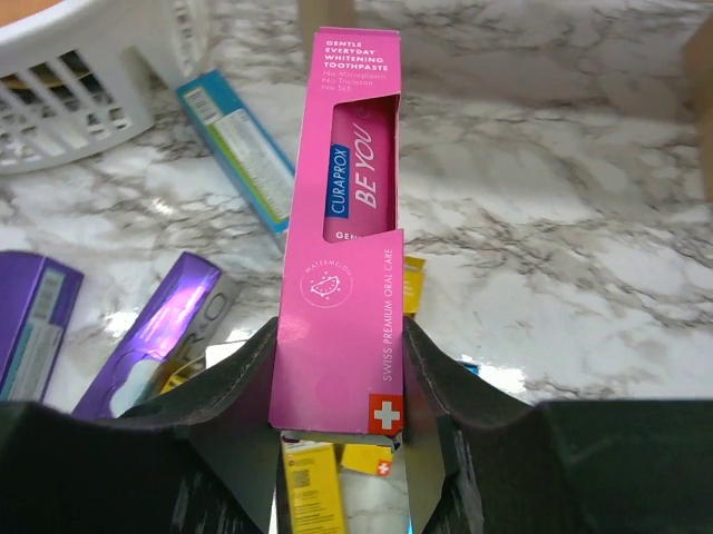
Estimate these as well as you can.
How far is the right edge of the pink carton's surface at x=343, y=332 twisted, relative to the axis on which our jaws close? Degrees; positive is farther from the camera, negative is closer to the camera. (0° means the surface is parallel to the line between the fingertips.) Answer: 0
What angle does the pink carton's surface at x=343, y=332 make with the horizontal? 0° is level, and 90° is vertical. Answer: 4°
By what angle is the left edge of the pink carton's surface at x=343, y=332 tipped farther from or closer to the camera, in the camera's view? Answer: Farther from the camera by 2°
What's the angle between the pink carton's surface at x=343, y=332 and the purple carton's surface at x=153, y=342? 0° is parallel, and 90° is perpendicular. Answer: 5°
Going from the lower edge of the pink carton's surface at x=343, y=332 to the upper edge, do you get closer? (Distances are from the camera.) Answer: Nope
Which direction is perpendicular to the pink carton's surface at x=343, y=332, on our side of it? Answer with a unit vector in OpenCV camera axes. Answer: (-0.01, -0.39, -0.92)
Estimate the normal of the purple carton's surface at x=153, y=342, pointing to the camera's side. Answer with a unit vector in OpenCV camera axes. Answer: (0.00, -0.32, -0.95)
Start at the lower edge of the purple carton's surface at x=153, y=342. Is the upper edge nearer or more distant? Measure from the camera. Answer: More distant
